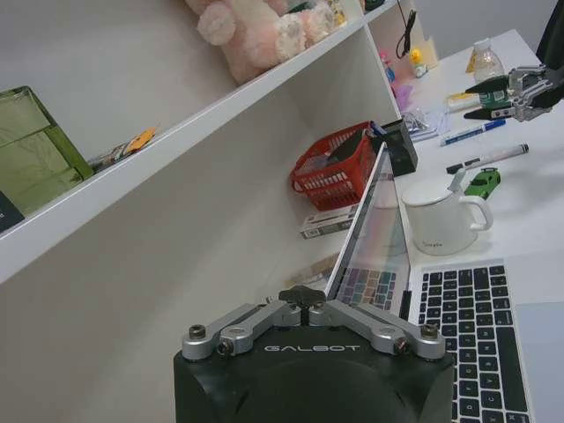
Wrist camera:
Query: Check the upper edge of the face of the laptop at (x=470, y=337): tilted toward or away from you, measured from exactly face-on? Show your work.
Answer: Normal (right, down, forward): (-0.45, -0.82, -0.36)
Result: Away from me.
